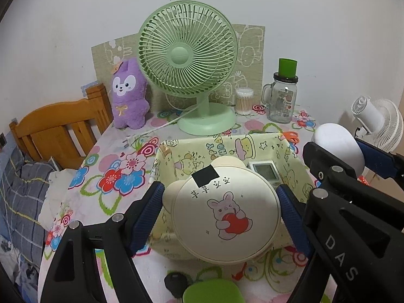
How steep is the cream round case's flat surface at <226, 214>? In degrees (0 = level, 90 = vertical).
9 degrees
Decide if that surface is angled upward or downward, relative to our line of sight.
Upward
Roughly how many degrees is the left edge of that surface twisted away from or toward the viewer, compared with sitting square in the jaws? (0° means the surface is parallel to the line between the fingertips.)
2 degrees away from the viewer
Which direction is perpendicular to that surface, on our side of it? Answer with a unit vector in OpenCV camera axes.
(-0.10, -0.66, -0.75)
